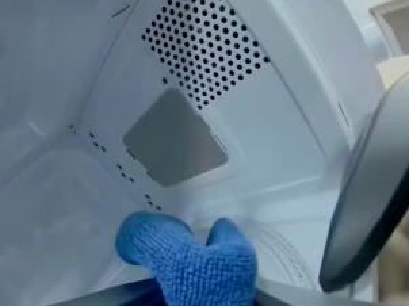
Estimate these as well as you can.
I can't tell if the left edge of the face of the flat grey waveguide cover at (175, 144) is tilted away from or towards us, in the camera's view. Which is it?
Away from us.
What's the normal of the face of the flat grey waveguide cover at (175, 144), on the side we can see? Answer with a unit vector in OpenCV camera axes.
(-0.46, 0.54, -0.71)
